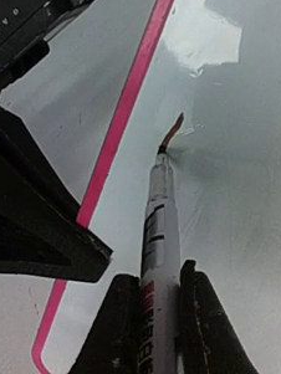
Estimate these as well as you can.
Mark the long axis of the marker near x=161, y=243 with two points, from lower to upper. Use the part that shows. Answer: x=159, y=373 and x=163, y=113
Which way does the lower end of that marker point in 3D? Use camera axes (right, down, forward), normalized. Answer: (-0.05, 0.47, -0.88)
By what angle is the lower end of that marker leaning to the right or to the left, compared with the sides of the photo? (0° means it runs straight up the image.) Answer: 1° left
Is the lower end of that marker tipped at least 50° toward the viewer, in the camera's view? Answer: yes
